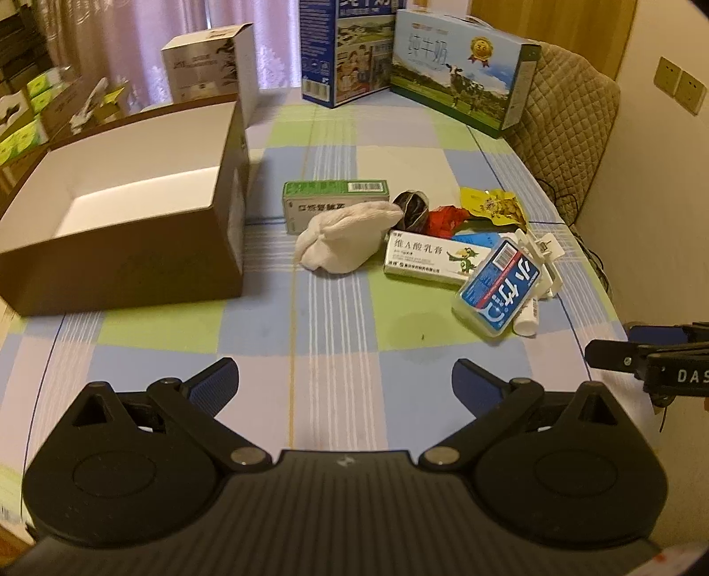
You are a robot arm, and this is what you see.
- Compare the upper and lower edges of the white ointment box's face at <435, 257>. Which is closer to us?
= the lower edge
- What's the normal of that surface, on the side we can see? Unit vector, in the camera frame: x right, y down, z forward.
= (-0.05, -0.20, -0.98)
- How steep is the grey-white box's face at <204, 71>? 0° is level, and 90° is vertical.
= 90 deg
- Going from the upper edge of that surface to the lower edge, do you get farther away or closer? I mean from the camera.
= farther away
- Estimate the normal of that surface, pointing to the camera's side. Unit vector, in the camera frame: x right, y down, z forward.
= (0.02, 0.82, -0.58)
